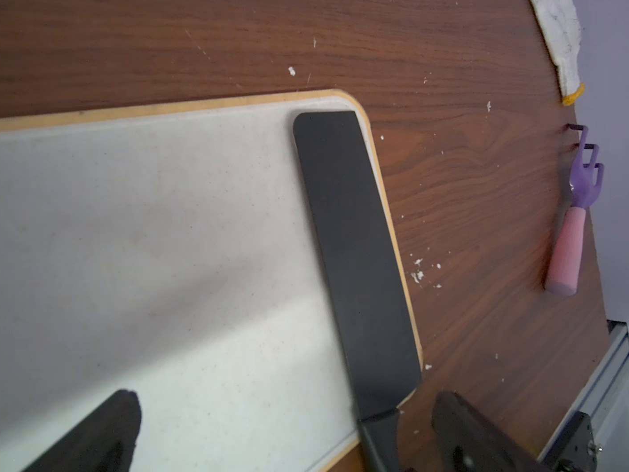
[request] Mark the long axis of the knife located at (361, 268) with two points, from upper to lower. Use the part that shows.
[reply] (324, 106) and (407, 471)
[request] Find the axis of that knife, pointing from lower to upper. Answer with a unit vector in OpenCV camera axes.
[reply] [-0.24, -0.96, -0.14]
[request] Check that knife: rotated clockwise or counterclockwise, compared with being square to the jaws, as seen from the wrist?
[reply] Counterclockwise.
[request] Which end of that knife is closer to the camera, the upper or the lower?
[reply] Upper.
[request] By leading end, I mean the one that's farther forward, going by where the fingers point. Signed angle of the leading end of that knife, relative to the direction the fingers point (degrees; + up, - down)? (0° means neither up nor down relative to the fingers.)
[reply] 67
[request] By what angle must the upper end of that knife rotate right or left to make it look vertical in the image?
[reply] Turn it right by 13°.
